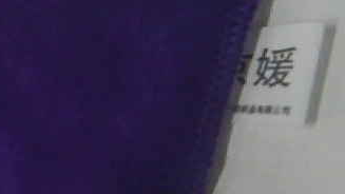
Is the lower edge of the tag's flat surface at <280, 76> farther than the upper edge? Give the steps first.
Normal (right, down, forward): x=-0.27, y=-0.13, z=-0.95
Result: No
